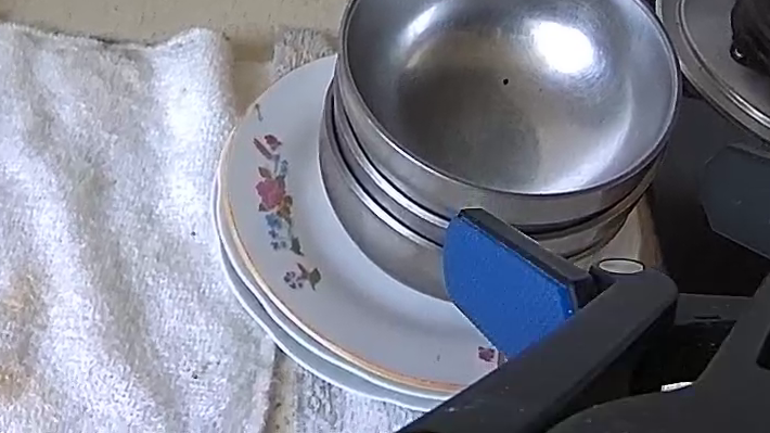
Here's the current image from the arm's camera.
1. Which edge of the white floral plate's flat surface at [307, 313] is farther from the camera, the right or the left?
the right edge
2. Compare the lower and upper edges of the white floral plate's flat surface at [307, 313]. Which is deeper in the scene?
the upper edge
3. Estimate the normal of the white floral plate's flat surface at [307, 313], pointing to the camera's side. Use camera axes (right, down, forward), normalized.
[0.26, -0.63, -0.73]
